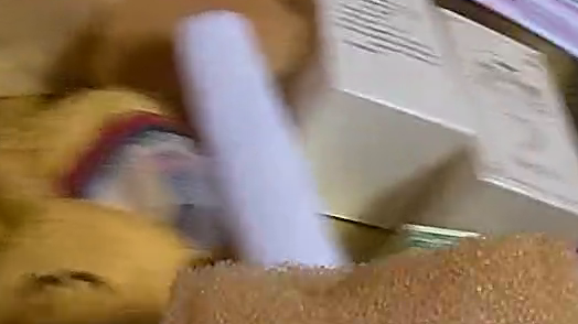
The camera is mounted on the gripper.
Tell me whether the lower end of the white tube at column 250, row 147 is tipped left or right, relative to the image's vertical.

Right.

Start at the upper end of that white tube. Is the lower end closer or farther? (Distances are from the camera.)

Closer.

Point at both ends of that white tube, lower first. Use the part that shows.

column 298, row 282 and column 204, row 12

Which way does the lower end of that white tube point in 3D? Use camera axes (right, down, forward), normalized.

(0.30, 0.79, -0.54)

